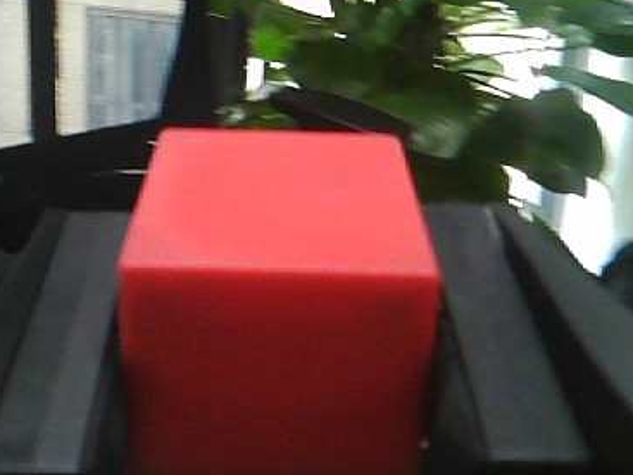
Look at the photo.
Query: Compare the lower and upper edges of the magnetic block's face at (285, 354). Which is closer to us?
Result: The upper edge
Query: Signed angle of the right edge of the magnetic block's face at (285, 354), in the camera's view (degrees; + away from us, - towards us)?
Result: 3
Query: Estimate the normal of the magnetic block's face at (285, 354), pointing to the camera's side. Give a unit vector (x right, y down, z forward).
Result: x=0.08, y=0.46, z=-0.88
